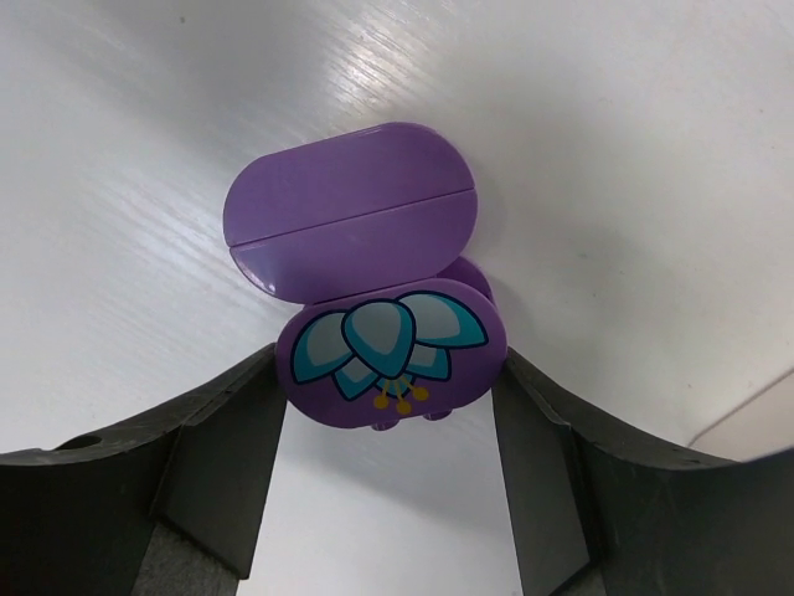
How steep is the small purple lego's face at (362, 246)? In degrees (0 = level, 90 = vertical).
1 degree
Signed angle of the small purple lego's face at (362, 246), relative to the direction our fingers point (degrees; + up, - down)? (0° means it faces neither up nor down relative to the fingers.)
30
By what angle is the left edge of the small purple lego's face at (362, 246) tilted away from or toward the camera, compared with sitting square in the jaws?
1 degree away from the camera
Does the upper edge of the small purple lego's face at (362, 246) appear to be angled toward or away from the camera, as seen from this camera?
Toward the camera
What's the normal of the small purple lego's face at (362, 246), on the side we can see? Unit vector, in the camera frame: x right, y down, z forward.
[-0.05, 0.34, -0.94]
